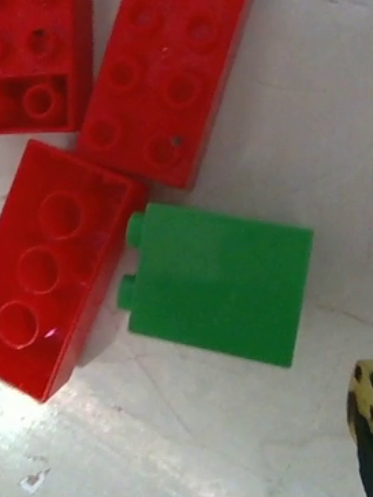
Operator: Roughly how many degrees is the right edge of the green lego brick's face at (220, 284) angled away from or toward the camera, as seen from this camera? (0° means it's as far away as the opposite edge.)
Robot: 5° toward
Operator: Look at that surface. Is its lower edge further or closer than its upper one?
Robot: further
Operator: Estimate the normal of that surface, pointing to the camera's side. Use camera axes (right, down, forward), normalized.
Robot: (-0.15, 0.09, -0.99)
